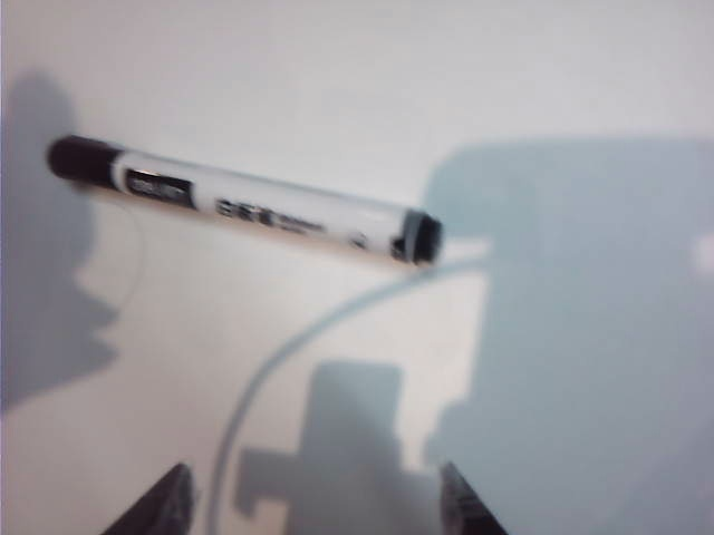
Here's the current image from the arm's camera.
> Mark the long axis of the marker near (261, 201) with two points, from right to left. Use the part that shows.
(440, 243) and (48, 151)
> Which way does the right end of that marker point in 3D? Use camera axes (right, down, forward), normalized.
[0.92, 0.24, -0.31]
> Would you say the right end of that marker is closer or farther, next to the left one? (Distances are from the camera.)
closer
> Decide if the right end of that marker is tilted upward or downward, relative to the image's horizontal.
downward
